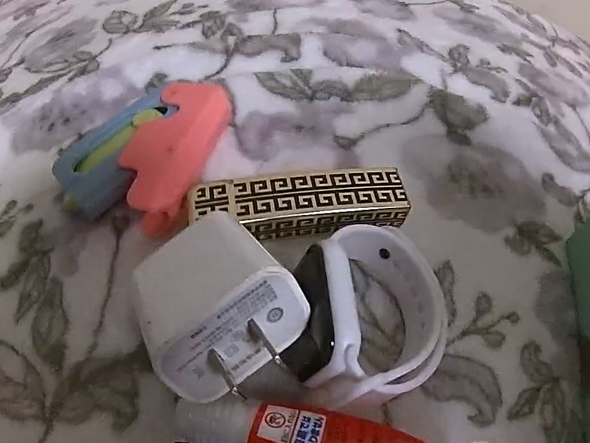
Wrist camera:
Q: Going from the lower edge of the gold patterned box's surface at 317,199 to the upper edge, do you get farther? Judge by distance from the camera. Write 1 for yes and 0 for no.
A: 1
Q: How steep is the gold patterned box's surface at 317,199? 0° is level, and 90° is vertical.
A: 1 degree
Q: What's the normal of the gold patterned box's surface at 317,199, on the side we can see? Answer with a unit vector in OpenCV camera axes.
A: x=0.07, y=-0.55, z=-0.83
